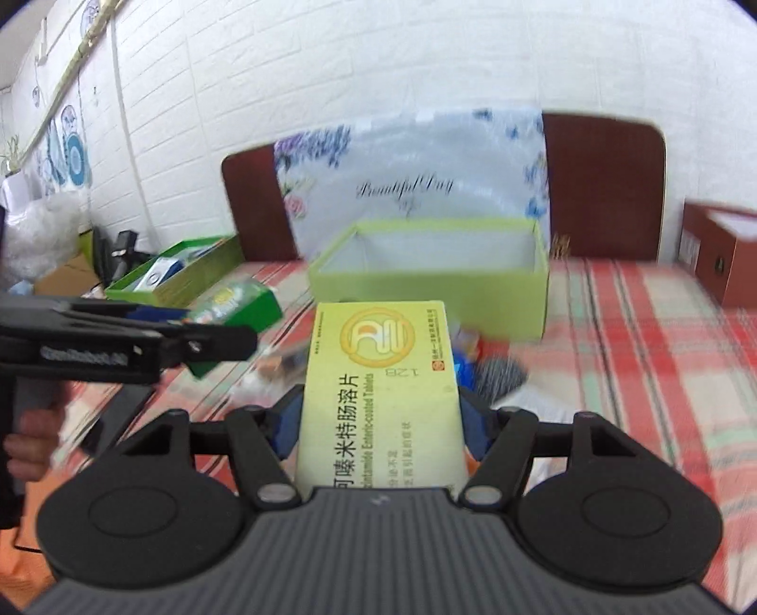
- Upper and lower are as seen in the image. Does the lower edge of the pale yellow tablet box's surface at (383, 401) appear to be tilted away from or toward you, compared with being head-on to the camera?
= toward
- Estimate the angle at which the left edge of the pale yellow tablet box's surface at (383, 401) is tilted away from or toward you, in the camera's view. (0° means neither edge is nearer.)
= 2 degrees away
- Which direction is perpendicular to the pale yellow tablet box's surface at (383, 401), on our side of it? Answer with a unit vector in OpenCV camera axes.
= [-0.05, -0.68, -0.73]
